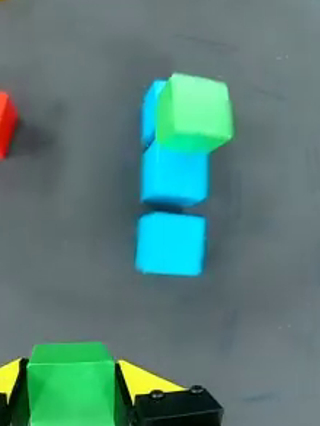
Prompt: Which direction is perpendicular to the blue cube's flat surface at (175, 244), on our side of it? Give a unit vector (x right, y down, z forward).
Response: [0.26, -0.08, -0.96]

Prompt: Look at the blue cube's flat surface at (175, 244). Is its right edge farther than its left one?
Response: yes

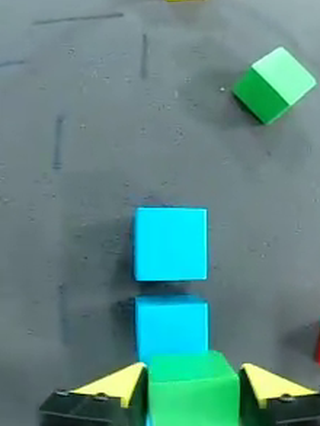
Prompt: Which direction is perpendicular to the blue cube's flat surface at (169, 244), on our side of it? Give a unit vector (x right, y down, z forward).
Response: [0.11, -0.14, -0.98]

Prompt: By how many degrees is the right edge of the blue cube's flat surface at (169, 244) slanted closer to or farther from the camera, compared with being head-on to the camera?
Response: farther by 8 degrees

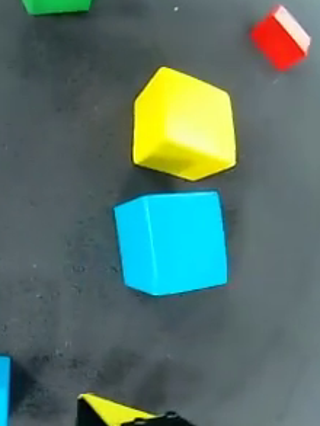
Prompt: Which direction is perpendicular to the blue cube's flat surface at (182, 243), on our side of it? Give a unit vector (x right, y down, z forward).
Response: [0.42, -0.09, -0.90]

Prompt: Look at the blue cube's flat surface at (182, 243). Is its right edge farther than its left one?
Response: yes

